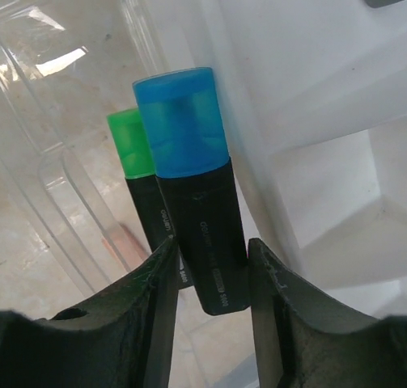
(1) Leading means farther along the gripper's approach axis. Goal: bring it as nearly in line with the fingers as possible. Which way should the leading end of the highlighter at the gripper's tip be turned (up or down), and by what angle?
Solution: turn it 66 degrees down
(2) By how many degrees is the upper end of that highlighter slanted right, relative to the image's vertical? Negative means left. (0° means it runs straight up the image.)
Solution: -14
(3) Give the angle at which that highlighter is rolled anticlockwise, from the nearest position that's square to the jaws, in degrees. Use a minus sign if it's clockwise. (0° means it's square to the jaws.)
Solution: 12
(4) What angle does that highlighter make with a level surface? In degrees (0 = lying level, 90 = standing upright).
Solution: 4 degrees
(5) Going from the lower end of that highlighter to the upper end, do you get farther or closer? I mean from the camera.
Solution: closer
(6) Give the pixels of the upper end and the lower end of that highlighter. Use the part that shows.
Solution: column 168, row 73 and column 226, row 313
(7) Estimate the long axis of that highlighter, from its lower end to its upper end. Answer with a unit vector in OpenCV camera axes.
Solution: x=-0.21, y=-0.88, z=-0.42
